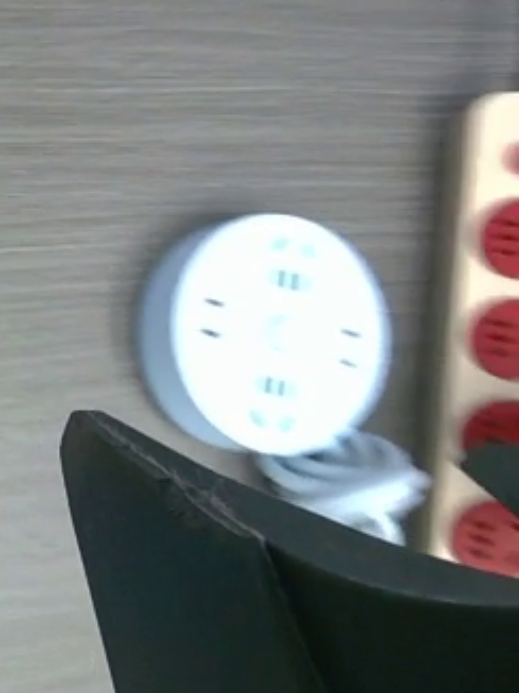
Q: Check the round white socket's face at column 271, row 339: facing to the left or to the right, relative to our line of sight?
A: Right
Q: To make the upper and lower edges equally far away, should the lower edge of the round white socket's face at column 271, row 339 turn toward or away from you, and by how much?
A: Turn it away from me by 3 degrees
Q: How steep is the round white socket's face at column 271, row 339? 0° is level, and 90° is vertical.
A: 5 degrees
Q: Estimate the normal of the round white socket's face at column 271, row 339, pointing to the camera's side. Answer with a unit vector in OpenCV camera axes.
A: [0.61, -0.04, -0.79]
